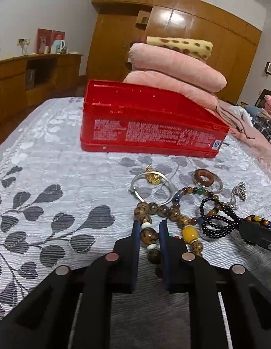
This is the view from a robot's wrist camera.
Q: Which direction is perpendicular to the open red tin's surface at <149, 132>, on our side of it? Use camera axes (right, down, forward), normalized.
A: (0.23, 0.65, -0.73)
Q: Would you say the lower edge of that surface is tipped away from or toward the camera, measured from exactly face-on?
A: Away from the camera
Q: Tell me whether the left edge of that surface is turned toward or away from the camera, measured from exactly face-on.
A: Toward the camera
